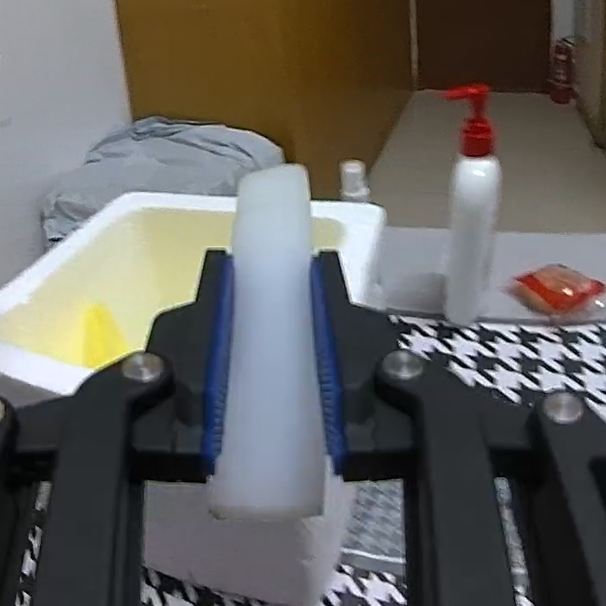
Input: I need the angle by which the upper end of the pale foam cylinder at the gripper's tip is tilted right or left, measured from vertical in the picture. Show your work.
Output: Ends: upper 269,165; lower 274,519
Result: 1 degree left
